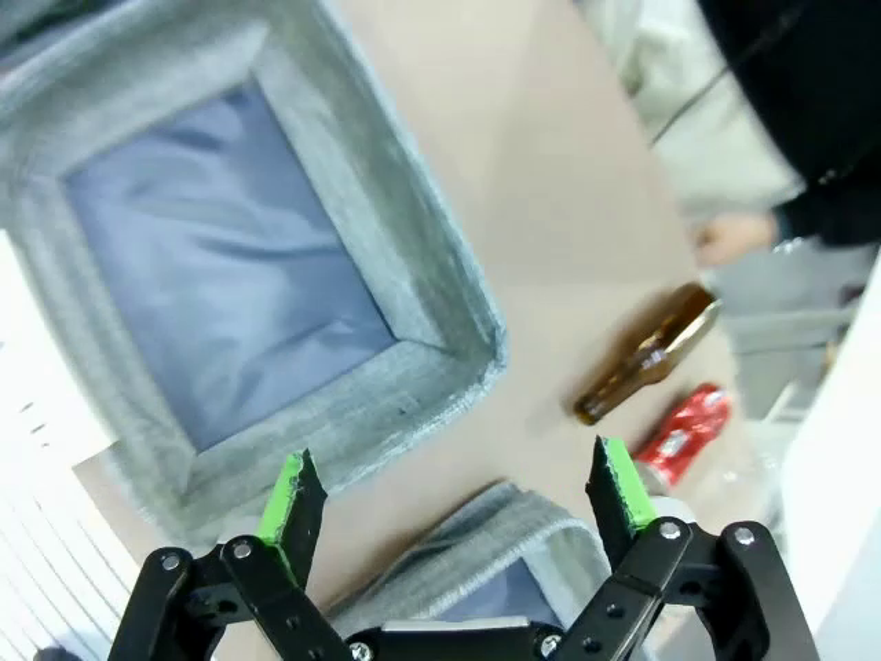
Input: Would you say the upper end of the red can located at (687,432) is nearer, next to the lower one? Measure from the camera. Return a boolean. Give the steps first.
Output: Ends: upper (723,389); lower (650,473)
Axis, lower to upper (right, down, forward): [0.78, -0.55, 0.30]
Result: false
